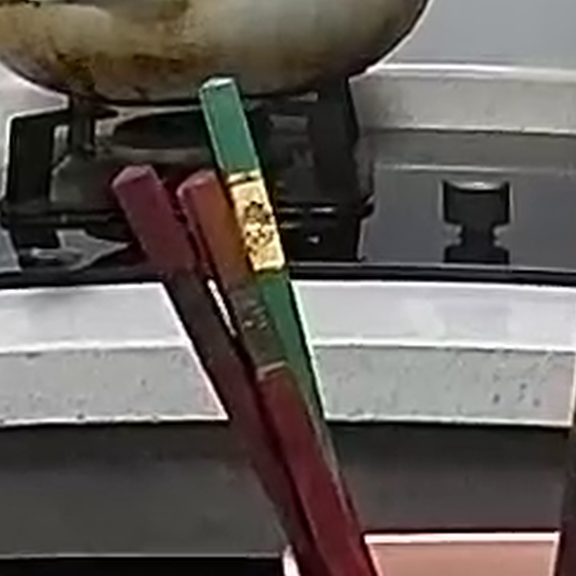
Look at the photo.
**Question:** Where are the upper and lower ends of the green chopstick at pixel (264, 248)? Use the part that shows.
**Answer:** (212, 77) and (313, 420)

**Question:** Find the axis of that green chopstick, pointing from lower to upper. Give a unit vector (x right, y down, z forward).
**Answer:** x=-0.26, y=-0.97, z=0.03

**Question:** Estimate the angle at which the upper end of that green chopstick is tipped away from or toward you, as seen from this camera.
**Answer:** Away by 4°.

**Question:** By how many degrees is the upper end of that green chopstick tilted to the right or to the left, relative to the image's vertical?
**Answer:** Left by 16°.

